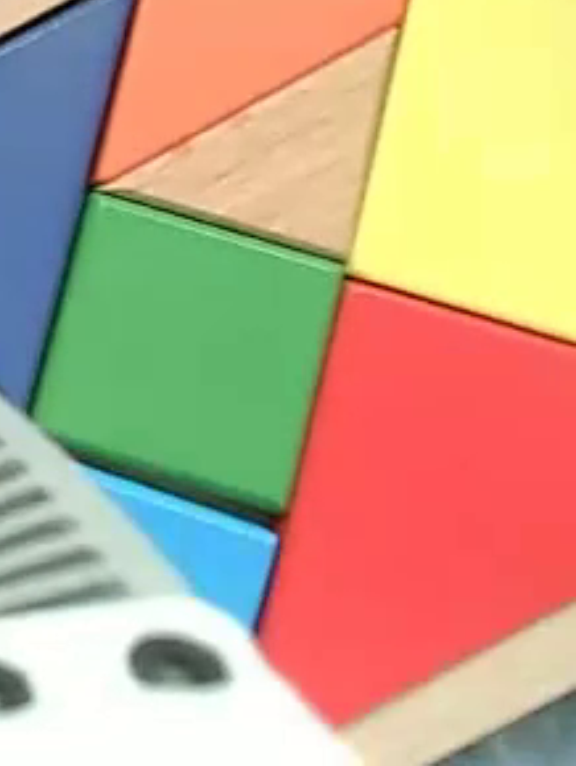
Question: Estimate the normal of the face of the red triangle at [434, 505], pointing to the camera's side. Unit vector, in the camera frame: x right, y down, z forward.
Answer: x=0.33, y=0.04, z=-0.94

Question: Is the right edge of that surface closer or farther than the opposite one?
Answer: Farther

